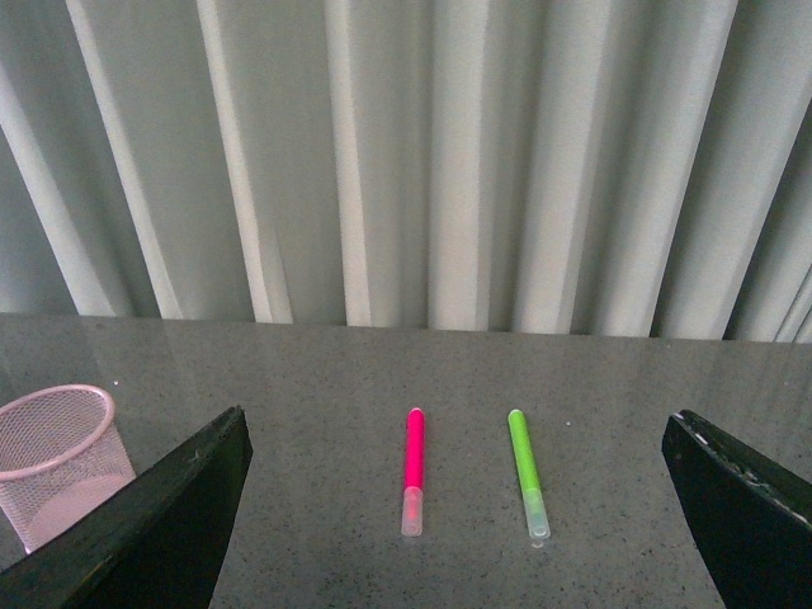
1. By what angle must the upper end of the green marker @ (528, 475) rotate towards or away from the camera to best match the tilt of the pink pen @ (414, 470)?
0°
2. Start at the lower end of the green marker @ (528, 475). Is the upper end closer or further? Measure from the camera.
further
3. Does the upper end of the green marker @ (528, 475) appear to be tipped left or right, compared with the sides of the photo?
left
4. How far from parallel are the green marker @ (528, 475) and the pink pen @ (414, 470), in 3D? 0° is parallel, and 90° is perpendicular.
2°
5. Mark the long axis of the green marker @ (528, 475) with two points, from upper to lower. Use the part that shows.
(514, 410) and (543, 546)
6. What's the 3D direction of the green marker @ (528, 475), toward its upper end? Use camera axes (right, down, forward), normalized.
x=0.03, y=-0.52, z=0.85
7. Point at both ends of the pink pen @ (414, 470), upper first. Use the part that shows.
(417, 409) and (410, 536)
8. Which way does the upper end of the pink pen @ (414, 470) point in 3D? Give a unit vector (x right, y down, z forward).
x=0.06, y=-0.54, z=0.84
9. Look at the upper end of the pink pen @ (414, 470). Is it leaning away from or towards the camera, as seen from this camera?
away
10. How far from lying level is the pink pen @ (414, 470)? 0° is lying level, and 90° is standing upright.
4°
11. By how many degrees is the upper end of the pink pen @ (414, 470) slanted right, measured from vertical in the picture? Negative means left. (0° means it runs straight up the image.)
3
